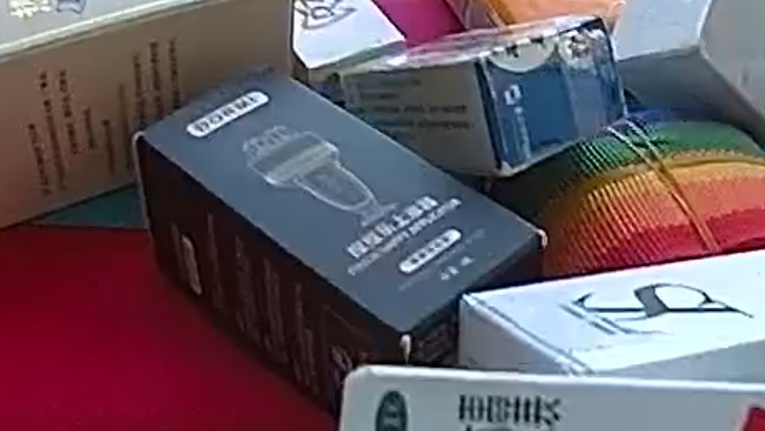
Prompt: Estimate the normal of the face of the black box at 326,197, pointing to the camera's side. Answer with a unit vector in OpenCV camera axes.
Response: [-0.04, -0.74, -0.67]

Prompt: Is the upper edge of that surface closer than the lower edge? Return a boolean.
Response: false

